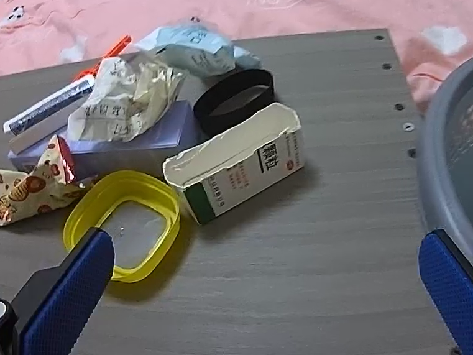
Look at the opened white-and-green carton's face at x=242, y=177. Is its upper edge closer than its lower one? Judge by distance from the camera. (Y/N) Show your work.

Normal (right, down, forward): (0.46, 0.60, -0.66)
Result: Y

